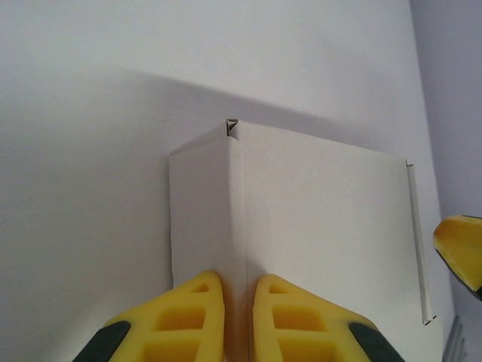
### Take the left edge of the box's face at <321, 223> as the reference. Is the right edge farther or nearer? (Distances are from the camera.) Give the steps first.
Normal (right, down, forward): [0.67, -0.12, -0.73]
Result: farther

